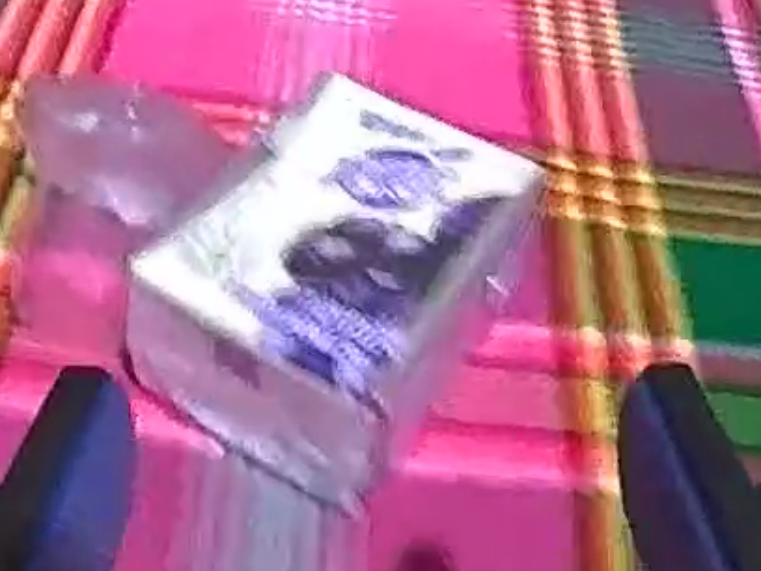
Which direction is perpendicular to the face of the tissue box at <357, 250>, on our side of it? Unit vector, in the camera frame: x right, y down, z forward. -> x=0.12, y=-0.70, z=-0.71
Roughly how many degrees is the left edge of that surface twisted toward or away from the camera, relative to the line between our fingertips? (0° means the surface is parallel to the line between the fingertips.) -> Toward by 6 degrees.
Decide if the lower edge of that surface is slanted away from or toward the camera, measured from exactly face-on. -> Toward.
